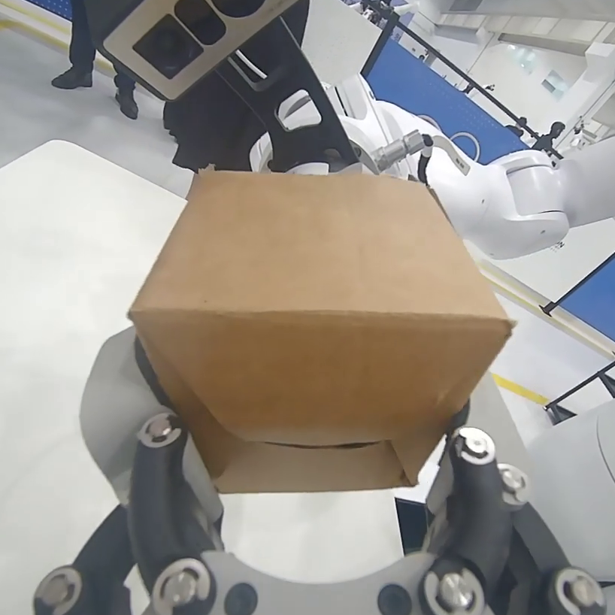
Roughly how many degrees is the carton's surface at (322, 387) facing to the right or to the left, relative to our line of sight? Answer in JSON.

{"direction": "right", "degrees": 3}

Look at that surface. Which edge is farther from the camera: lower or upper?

The lower edge.

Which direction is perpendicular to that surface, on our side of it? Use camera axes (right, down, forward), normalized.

x=0.00, y=0.65, z=-0.76

